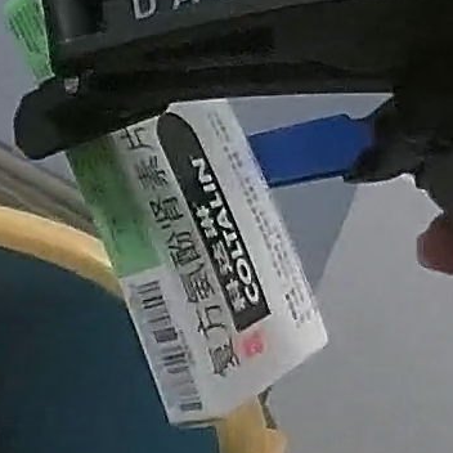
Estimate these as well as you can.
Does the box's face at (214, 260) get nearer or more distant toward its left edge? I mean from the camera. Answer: Nearer.
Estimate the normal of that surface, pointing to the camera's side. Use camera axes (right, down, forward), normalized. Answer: x=0.78, y=-0.27, z=-0.57
